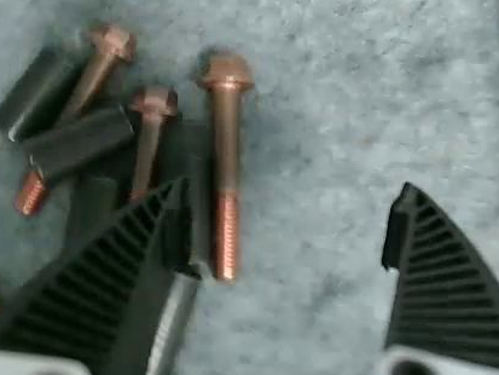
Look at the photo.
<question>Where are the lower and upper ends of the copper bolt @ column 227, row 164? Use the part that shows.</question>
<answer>column 229, row 280 and column 224, row 54</answer>
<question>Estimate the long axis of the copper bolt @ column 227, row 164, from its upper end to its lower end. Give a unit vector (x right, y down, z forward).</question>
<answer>x=0.03, y=1.00, z=-0.03</answer>
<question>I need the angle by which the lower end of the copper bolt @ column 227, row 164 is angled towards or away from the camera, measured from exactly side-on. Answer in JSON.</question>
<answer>{"direction": "towards", "degrees": 4}</answer>
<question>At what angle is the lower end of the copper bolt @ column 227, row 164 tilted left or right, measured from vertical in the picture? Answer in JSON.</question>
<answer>{"direction": "right", "degrees": 1}</answer>
